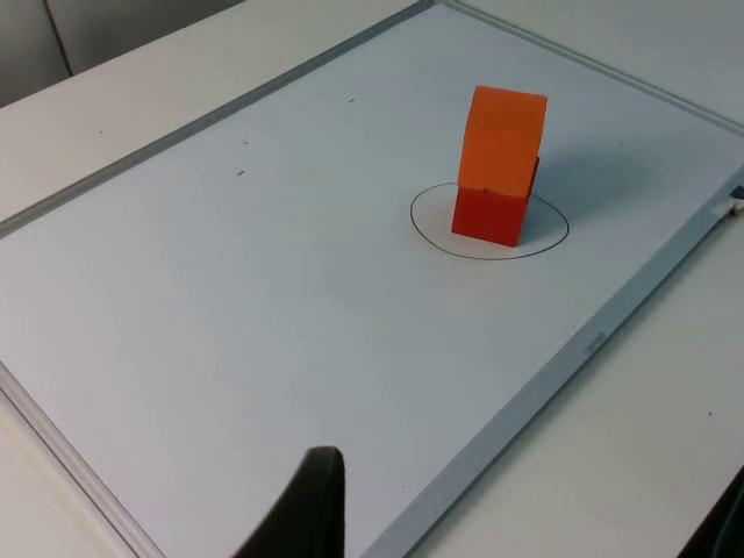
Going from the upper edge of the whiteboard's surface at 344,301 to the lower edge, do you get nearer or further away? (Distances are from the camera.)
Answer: Nearer.
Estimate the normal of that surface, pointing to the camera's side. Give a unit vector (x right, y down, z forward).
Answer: [0.00, -0.68, -0.74]
